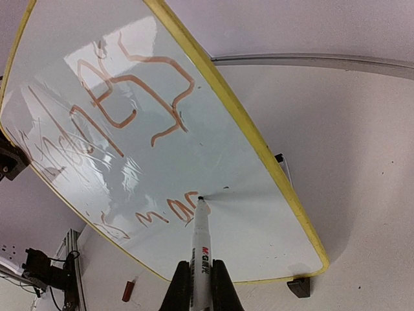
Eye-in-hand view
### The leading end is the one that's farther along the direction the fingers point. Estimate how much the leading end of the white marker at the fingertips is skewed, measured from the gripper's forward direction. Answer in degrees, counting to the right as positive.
0

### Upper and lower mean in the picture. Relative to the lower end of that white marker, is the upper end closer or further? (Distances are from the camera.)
Further

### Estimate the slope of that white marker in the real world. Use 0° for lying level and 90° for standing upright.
20 degrees

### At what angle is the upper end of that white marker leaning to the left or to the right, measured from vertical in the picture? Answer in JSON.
{"direction": "right", "degrees": 1}

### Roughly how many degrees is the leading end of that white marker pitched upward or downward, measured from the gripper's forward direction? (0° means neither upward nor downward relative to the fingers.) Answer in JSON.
{"direction": "down", "degrees": 4}

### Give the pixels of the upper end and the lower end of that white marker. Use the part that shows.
(201,197) and (200,310)

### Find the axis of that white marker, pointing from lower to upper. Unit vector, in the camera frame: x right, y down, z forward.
[-0.02, -0.38, 0.92]

